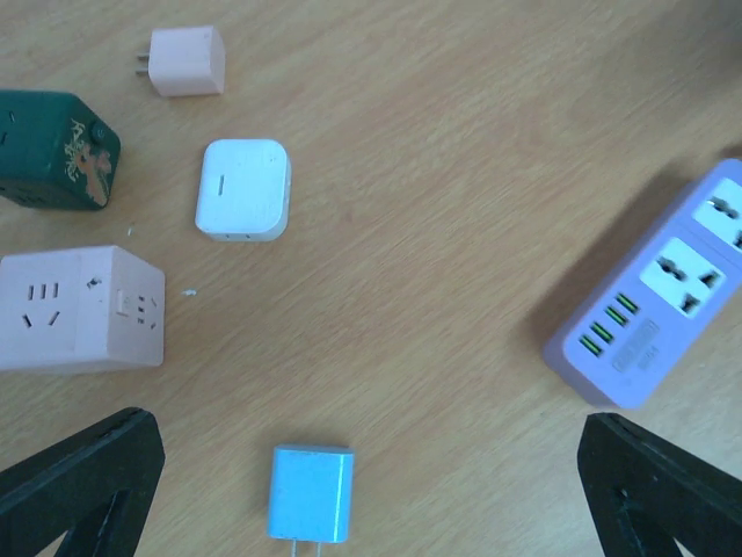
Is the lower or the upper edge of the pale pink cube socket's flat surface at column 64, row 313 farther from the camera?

the upper edge

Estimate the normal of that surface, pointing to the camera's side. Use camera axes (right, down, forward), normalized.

x=-0.03, y=-0.24, z=-0.97

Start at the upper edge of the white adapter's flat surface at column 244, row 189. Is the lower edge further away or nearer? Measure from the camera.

nearer

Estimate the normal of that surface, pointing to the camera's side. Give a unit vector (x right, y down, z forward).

x=-0.05, y=-0.25, z=-0.97

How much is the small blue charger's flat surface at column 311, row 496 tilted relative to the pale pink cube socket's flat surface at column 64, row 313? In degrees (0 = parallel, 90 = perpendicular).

3°

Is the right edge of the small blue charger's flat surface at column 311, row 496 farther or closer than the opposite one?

closer

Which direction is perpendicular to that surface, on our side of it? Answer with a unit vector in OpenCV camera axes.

x=-0.07, y=-0.26, z=-0.96

